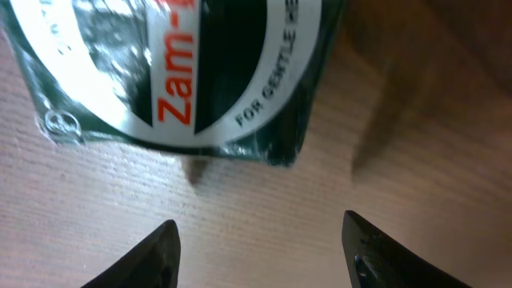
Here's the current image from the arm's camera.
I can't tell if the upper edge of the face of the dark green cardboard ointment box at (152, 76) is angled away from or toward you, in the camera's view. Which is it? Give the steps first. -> Normal (right, down, forward): [0.06, 0.47, -0.88]
Result: Toward.
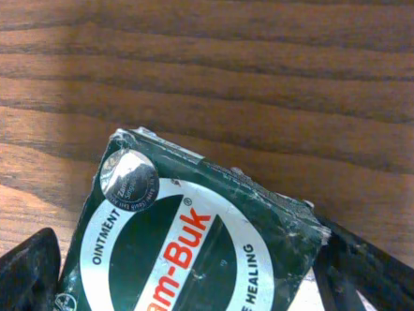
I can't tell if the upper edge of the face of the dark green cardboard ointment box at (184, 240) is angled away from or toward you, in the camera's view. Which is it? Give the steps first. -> Normal (right, down, forward): [-0.07, 0.09, -0.99]
Result: Toward.
